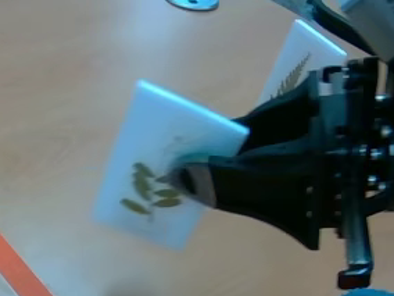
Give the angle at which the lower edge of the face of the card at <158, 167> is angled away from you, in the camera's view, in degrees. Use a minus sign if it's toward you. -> 31
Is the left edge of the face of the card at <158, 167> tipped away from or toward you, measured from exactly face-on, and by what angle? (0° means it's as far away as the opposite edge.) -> 6 deg away.
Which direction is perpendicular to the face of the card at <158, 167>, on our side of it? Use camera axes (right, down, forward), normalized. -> (-0.04, 0.49, -0.87)
